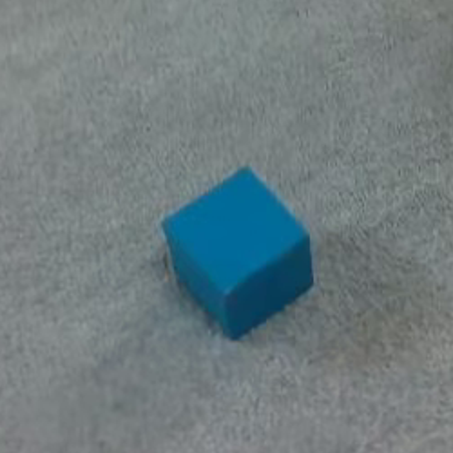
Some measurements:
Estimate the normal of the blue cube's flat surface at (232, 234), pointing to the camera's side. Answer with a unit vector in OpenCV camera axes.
x=-0.10, y=-0.43, z=-0.90
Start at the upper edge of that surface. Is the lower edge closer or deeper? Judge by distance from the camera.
closer
